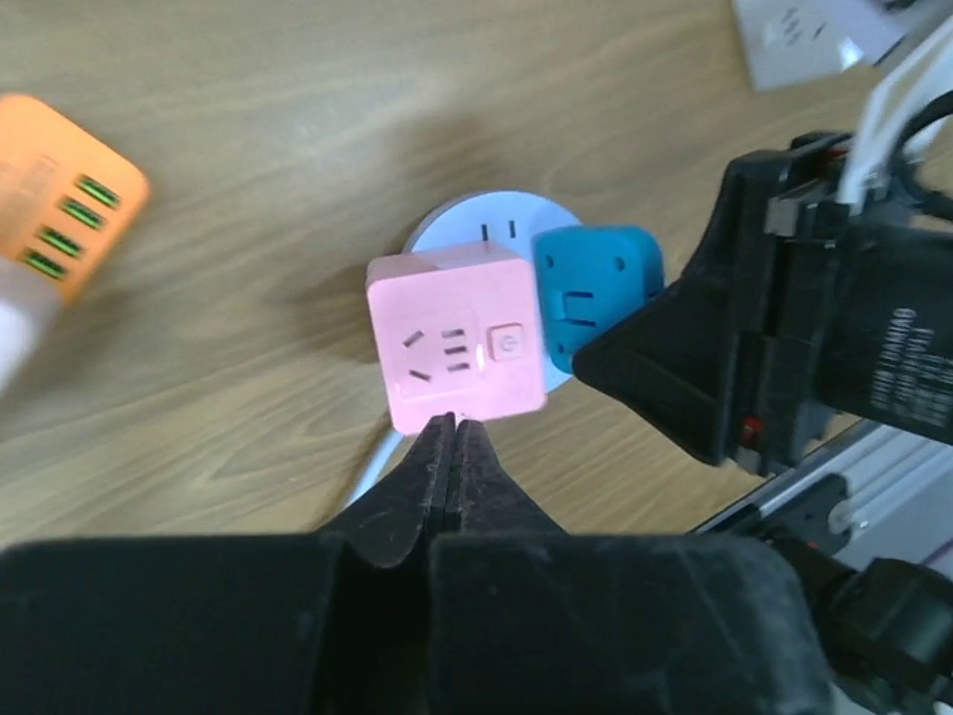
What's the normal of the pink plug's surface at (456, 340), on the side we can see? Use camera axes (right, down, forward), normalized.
(0.18, 0.24, -0.95)
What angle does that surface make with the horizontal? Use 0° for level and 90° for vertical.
14°
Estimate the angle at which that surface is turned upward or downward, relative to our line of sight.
12° down
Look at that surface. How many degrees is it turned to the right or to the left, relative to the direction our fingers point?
13° right
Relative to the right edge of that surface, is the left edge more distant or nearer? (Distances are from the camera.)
nearer
